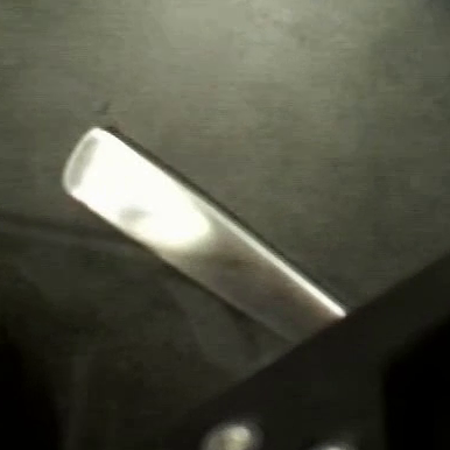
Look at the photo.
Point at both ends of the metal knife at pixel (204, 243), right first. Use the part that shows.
(330, 334) and (71, 147)
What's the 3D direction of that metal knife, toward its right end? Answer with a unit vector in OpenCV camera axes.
x=0.76, y=0.57, z=-0.31
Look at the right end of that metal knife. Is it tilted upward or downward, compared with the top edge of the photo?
Down.
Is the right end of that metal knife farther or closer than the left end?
Closer.
